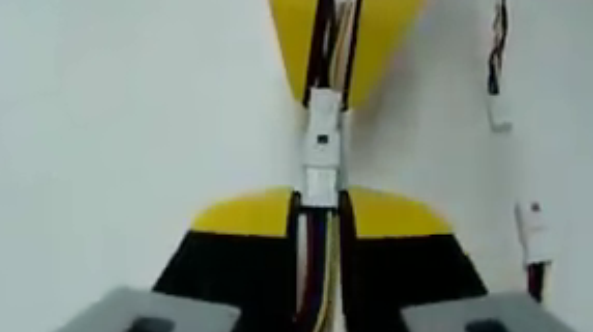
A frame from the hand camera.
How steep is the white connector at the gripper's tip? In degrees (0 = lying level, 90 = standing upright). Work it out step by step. Ends: upper column 326, row 90; lower column 321, row 208
Axis, lower to upper (right, down, forward): (0.07, -0.92, 0.39)
Up: (-0.12, -0.53, -0.84)
Result: 9°.
